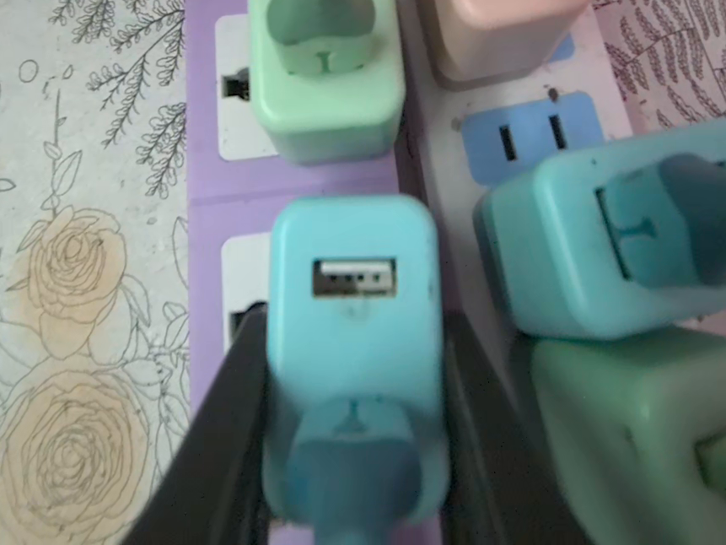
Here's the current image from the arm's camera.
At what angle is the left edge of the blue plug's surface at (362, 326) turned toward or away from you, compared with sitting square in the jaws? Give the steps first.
Normal (right, down, forward): (-0.03, 0.10, -0.99)
Line between the fingertips: (1.00, -0.01, 0.02)
Result: away from me by 3°
